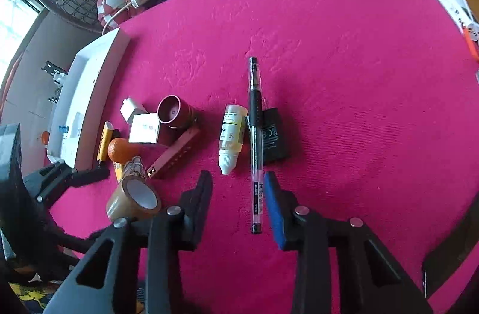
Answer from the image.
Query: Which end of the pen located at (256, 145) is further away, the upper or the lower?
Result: The upper end.
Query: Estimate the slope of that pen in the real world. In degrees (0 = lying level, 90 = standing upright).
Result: 1°.
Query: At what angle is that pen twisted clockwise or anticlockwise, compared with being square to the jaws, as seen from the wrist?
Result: 1° anticlockwise.
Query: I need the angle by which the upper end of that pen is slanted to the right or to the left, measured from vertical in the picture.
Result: 1° to the left.
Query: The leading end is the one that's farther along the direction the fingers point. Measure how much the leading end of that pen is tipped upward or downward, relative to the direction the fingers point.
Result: 61° upward.
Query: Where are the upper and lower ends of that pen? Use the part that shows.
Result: (253, 57) and (257, 234)
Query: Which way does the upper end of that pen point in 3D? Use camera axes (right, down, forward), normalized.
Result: [-0.01, -1.00, 0.09]
